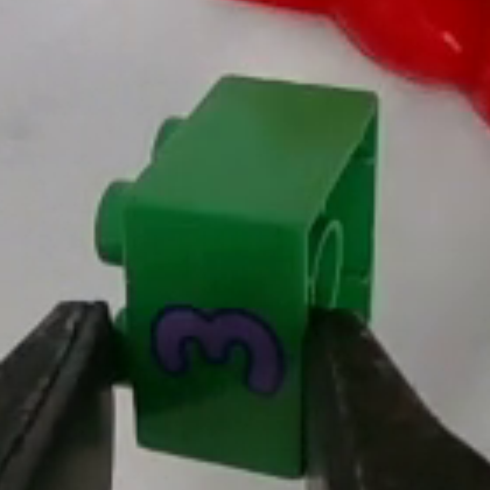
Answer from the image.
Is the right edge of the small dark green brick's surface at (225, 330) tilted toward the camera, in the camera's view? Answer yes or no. Yes
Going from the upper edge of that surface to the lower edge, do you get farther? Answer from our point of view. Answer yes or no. Yes
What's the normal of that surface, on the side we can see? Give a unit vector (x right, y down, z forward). (-0.32, 0.46, -0.83)
